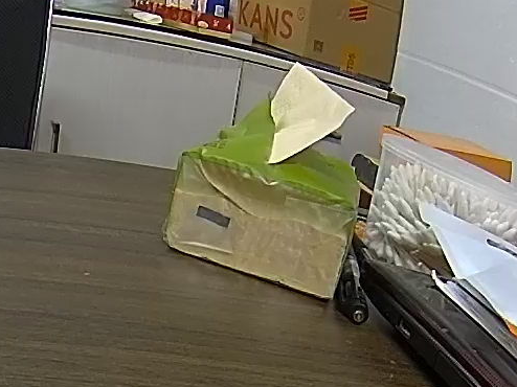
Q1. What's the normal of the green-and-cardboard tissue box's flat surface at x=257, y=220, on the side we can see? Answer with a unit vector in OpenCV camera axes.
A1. [-0.05, 0.05, -1.00]

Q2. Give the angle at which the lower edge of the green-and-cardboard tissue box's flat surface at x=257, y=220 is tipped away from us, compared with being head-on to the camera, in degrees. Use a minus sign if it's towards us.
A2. 5

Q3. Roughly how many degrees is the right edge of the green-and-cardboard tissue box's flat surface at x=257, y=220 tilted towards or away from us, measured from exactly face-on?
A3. Towards by 3 deg

